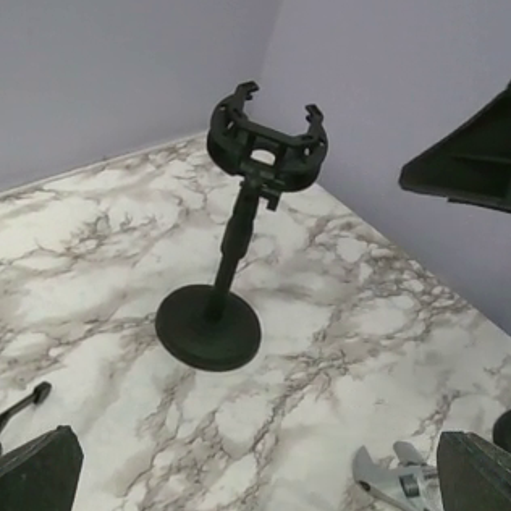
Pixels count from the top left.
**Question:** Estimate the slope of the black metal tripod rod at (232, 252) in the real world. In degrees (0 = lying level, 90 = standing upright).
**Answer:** 88 deg

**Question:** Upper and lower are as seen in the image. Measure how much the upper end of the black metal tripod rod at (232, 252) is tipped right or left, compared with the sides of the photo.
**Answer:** 17 deg right

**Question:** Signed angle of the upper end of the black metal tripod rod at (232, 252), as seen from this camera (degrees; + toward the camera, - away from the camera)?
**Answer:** 41

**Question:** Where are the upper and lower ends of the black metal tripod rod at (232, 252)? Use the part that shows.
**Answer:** (254, 181) and (211, 321)

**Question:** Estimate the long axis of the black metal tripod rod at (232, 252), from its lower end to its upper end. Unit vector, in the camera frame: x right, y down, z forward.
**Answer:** x=0.25, y=-0.72, z=-0.65

